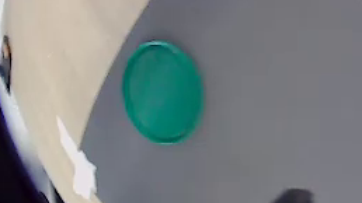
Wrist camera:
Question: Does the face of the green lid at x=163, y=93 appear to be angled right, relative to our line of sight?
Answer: No

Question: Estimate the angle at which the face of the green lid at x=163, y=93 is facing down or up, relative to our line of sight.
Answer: 3° up

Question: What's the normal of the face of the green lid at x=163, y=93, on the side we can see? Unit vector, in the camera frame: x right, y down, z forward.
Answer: x=-0.46, y=-0.03, z=-0.89

